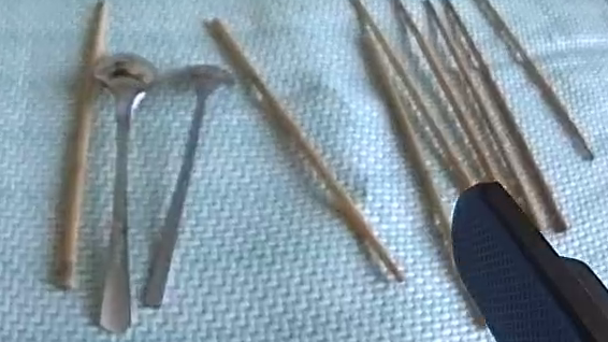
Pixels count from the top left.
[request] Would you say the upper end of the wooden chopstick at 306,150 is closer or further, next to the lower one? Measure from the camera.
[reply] further
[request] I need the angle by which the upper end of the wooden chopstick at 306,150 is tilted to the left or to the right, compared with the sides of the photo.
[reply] left by 36 deg
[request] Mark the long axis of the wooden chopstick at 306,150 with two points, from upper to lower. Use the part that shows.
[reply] 209,19 and 401,280
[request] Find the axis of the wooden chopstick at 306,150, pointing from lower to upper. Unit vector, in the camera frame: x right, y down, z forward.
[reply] [-0.51, -0.71, 0.49]
